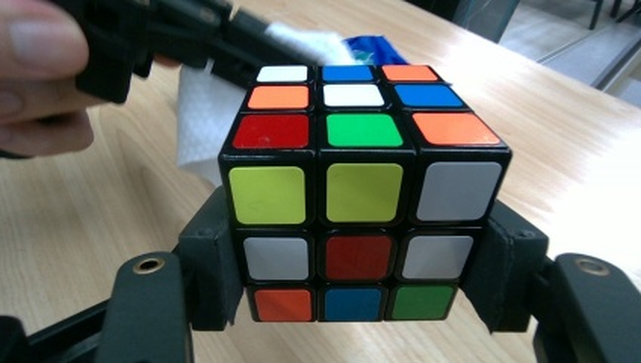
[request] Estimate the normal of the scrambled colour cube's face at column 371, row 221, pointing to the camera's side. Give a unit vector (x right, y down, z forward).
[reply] [0.03, 0.54, -0.84]
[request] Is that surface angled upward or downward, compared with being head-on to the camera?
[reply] Down
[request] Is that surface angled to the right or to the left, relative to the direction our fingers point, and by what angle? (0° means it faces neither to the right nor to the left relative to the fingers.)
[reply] Right by 1°
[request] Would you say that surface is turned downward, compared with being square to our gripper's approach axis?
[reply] Yes
